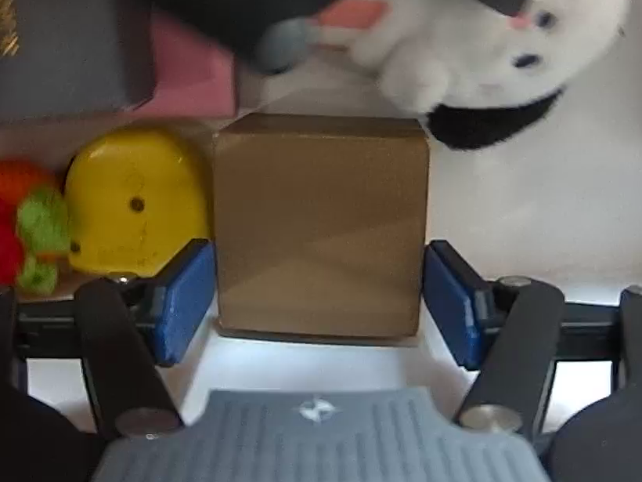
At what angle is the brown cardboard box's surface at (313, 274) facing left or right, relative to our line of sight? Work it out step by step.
Normal (right, down, forward): (-0.06, -0.13, -0.99)
Result: 4° left
